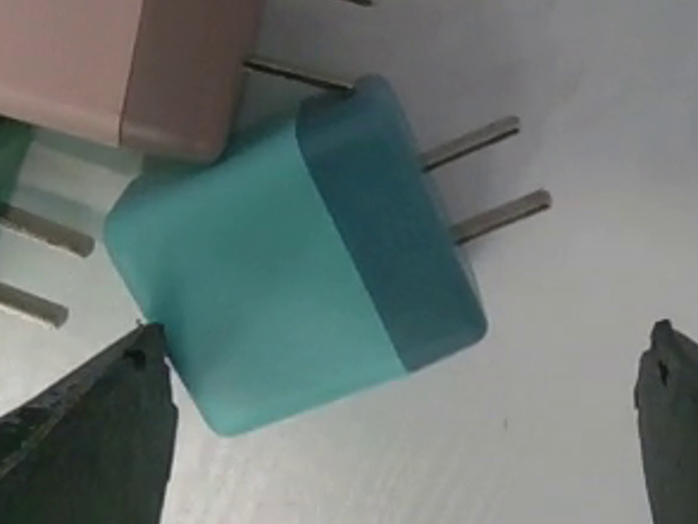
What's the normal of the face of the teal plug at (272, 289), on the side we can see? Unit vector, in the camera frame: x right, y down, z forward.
x=-0.09, y=0.38, z=-0.92
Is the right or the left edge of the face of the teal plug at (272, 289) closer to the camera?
The right edge.
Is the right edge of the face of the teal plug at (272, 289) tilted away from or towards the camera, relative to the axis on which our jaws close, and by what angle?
2 deg towards the camera.
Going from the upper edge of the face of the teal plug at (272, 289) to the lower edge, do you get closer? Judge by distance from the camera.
Nope.
